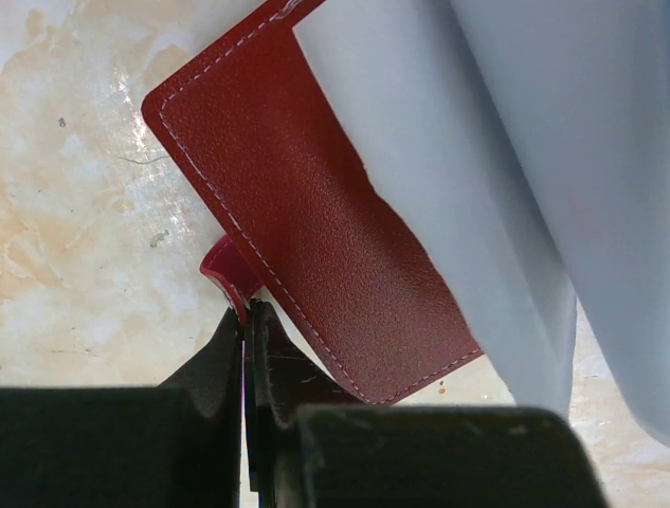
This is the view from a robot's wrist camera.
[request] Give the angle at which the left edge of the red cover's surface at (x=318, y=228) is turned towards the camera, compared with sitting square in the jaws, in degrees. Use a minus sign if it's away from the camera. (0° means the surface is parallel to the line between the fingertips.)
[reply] -5
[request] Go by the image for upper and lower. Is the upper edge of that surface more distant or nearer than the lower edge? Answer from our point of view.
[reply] Nearer
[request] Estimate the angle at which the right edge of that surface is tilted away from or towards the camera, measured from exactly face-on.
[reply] 3° away from the camera
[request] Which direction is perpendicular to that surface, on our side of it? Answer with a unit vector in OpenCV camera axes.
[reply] (0.07, 0.46, -0.88)
